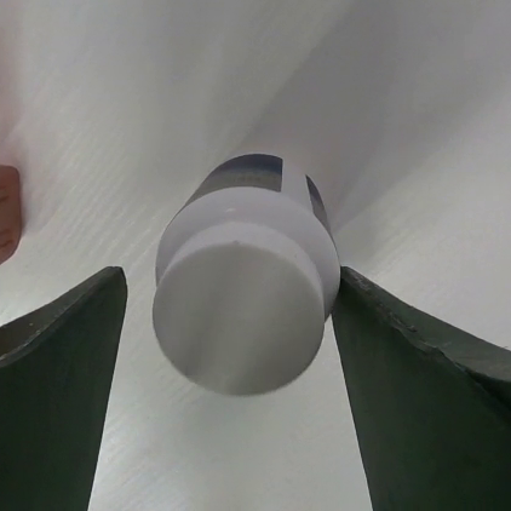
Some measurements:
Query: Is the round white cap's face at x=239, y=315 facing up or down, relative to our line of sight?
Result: Down.
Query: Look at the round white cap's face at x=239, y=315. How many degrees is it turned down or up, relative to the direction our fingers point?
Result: 34° up.
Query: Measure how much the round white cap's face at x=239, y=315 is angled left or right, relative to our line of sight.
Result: 6° left.
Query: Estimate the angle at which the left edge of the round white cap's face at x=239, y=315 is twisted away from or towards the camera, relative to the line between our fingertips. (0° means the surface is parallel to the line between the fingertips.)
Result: 6° away from the camera.
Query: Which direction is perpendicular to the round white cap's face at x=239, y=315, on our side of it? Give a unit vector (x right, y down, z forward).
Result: (-0.06, 0.35, -0.94)
